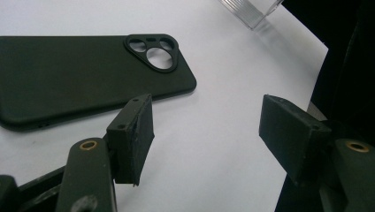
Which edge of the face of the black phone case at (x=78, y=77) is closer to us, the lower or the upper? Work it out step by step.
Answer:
Normal (right, down, forward): [0.43, -0.45, -0.78]
Result: lower
